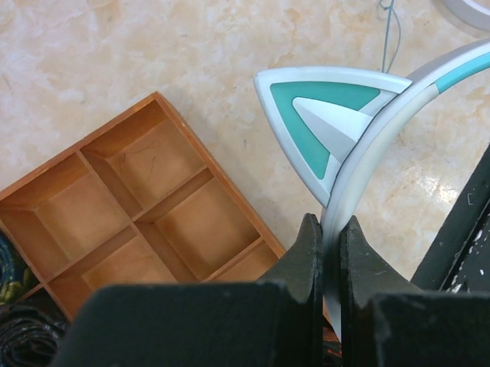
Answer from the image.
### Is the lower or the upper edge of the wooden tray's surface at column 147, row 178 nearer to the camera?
The lower edge

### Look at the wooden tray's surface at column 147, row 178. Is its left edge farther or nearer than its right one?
Farther

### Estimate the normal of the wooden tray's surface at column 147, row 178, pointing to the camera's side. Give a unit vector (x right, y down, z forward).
x=-0.16, y=-0.15, z=-0.98

